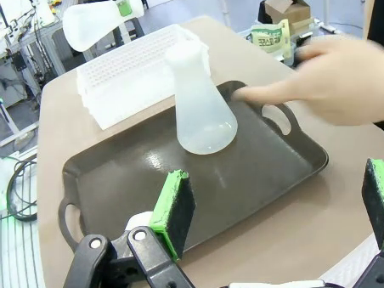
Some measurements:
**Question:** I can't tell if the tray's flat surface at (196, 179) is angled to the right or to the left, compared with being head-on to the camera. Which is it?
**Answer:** Left.

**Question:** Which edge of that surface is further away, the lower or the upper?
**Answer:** Upper.

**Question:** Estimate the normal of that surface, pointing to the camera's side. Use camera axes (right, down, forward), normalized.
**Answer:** x=-0.27, y=-0.69, z=-0.67

